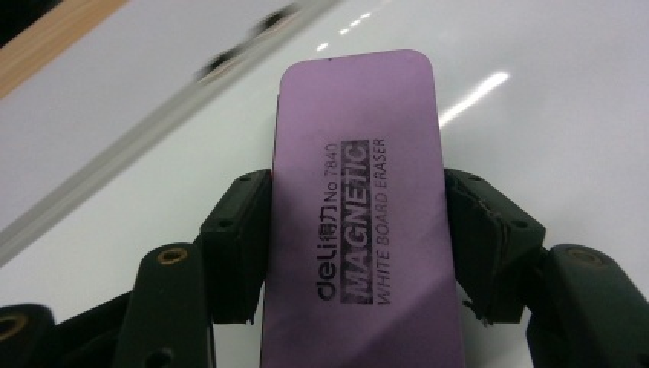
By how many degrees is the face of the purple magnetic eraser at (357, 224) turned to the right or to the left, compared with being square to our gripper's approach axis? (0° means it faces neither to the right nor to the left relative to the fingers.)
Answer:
Left by 10°
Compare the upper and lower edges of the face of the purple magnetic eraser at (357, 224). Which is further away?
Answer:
Upper
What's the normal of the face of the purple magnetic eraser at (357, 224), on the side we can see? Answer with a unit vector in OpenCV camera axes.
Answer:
(-0.13, -0.31, -0.94)
